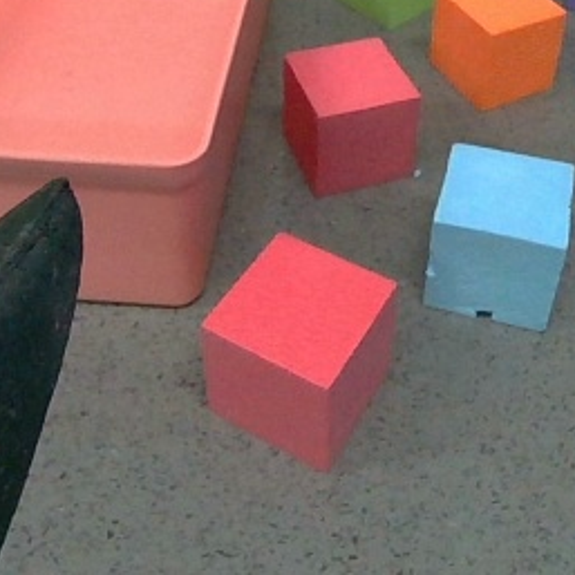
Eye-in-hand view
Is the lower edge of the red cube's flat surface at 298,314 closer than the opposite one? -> yes
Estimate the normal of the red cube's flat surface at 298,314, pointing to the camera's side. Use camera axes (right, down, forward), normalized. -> [0.00, -0.64, -0.77]
